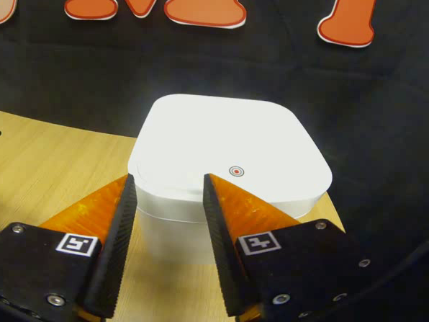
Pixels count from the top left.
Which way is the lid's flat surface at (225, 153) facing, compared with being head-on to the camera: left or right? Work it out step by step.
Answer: Normal (right, down, forward): x=0.17, y=-0.71, z=-0.68
Result: Right.
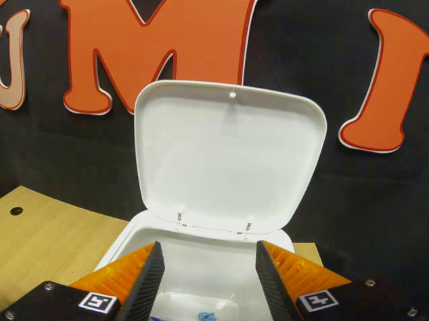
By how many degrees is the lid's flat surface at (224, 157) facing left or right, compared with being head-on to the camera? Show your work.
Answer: Normal (right, down, forward): x=-0.16, y=0.44, z=-0.88
Result: Left by 8°.
